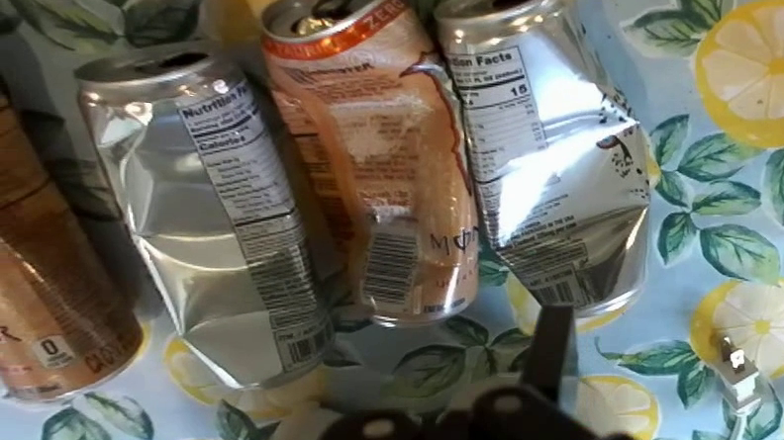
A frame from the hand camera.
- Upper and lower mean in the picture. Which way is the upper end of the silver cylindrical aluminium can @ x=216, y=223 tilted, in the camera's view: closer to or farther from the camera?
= closer
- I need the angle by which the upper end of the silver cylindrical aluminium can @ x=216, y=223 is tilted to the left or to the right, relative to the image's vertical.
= left by 22°
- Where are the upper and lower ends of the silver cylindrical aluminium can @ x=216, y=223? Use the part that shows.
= x=144, y=48 and x=281, y=383
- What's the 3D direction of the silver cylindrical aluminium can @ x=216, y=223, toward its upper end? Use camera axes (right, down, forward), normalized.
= x=-0.20, y=-0.85, z=-0.49
